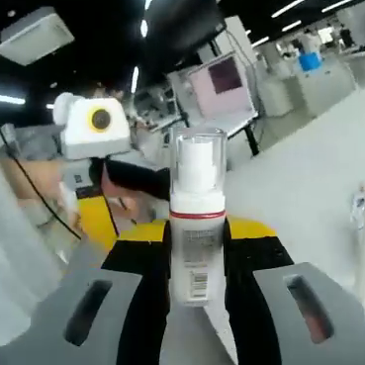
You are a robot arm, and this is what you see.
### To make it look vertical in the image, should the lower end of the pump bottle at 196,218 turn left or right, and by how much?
turn it right by 2°

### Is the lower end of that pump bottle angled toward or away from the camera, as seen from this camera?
away

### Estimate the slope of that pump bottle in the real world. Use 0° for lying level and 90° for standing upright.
66°

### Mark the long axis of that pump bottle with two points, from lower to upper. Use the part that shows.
193,306 and 199,128

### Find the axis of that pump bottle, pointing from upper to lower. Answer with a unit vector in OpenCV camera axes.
(-0.02, 0.95, 0.31)

